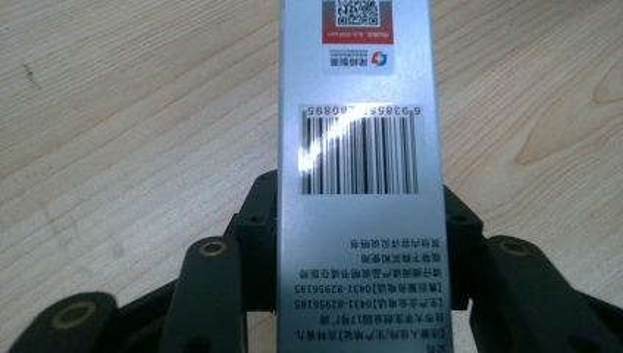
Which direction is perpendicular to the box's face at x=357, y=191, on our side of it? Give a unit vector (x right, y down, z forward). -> x=0.00, y=-0.17, z=-0.99
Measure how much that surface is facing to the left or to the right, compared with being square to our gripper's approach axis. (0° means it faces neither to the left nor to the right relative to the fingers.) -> 0°
